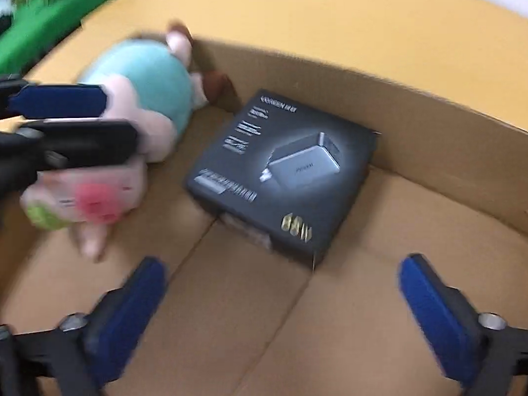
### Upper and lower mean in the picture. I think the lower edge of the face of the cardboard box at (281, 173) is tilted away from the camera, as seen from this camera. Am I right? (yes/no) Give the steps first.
Normal (right, down, forward): [-0.13, -0.43, -0.89]
Result: no

